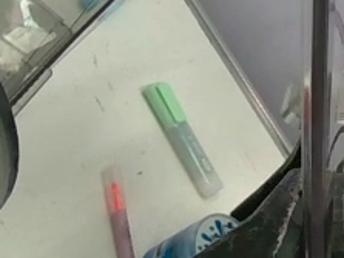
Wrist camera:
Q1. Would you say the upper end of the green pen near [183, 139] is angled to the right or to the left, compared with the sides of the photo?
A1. to the left

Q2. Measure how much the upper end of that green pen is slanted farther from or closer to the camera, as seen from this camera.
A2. 4° farther from the camera

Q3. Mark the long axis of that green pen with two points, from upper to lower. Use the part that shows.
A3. [152, 83] and [213, 195]

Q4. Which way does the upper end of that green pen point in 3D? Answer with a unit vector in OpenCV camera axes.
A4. x=-0.47, y=-0.88, z=0.09

